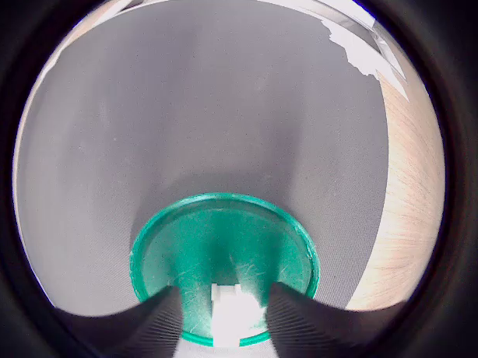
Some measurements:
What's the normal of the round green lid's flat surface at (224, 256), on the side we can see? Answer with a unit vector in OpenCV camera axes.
x=0.04, y=-0.03, z=-1.00
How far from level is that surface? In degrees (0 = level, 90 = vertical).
1 degree
